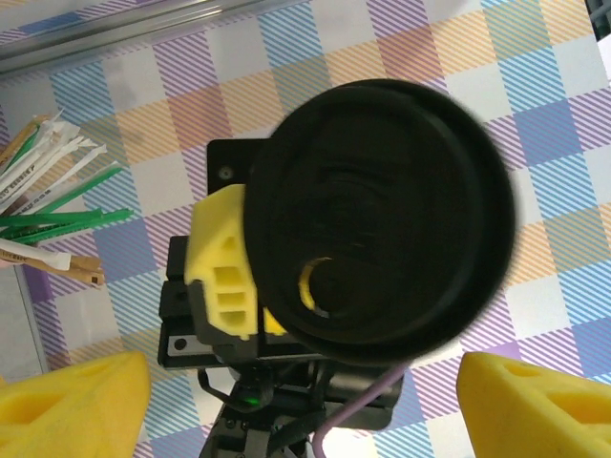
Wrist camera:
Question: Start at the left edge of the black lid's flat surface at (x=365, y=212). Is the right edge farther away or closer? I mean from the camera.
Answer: closer

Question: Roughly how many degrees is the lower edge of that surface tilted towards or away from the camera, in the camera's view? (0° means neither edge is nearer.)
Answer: 4° away from the camera

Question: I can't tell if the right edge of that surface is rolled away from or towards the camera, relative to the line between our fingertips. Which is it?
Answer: towards the camera

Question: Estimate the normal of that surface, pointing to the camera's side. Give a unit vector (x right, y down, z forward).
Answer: x=-0.43, y=0.11, z=-0.90

